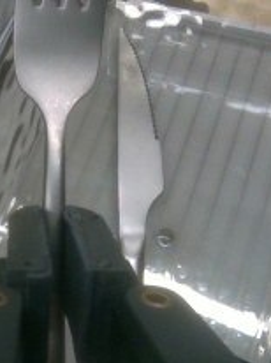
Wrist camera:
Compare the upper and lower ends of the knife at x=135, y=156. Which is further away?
upper

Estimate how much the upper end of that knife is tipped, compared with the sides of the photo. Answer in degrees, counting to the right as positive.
-1

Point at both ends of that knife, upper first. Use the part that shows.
x=133, y=29 and x=137, y=275

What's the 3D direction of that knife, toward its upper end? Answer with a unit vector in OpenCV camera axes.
(-0.02, -0.90, 0.43)

